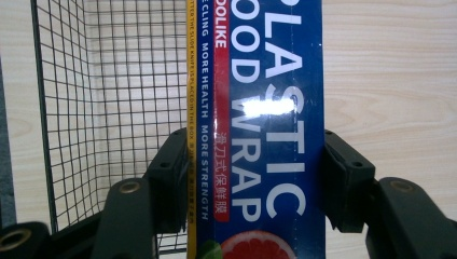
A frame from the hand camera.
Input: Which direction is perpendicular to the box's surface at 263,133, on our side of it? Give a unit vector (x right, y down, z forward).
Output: x=0.14, y=-0.09, z=-0.99
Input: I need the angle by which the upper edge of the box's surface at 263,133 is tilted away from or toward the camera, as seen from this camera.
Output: away by 5°
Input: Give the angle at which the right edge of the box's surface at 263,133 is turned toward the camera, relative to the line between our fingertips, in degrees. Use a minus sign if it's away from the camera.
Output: -8
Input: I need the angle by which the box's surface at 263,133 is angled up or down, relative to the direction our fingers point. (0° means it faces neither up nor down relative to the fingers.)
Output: up by 23°
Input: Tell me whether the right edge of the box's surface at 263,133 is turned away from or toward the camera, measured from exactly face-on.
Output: away
